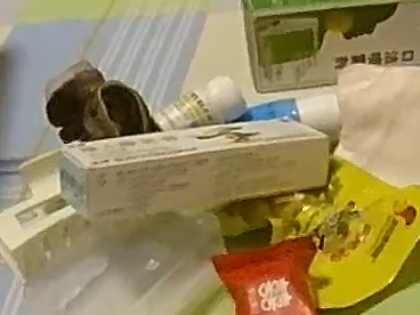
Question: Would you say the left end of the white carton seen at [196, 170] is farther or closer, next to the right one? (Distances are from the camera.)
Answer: Closer

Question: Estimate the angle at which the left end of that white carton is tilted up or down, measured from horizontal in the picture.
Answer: Down by 10 degrees

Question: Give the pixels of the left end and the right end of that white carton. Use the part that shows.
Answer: [62, 195] and [330, 147]

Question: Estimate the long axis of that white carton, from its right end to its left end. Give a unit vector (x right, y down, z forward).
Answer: (-0.88, 0.15, -0.45)

